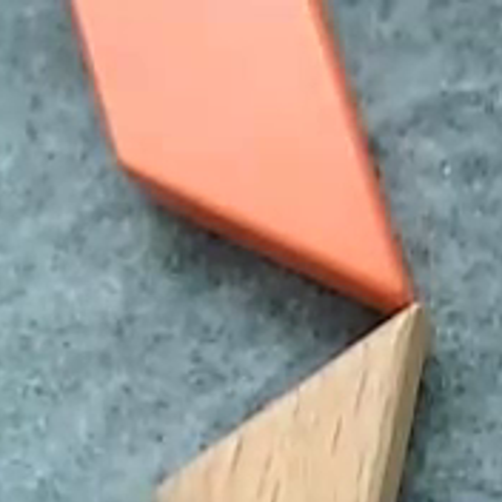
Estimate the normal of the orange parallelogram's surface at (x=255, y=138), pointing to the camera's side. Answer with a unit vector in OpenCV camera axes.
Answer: [-0.32, -0.34, -0.88]
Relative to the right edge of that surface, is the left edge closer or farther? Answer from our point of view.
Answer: Farther
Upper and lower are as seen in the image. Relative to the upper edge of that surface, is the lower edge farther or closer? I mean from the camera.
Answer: Closer
